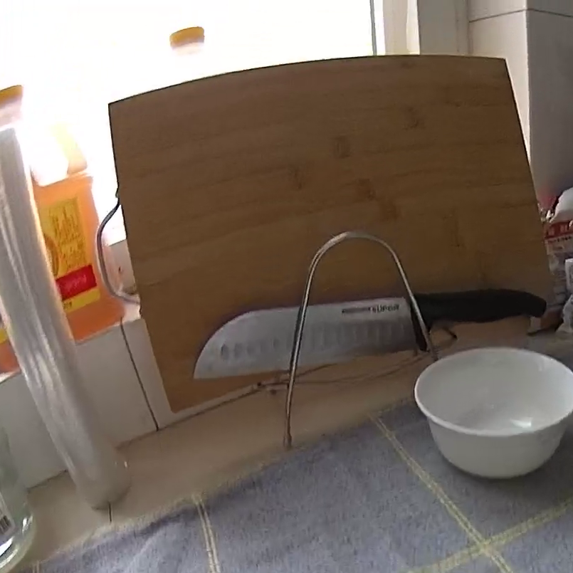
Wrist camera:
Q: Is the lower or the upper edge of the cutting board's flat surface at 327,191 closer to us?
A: Lower
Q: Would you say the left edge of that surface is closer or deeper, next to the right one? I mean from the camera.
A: Closer
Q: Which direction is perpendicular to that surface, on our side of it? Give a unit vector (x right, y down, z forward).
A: [0.19, -0.08, -0.98]
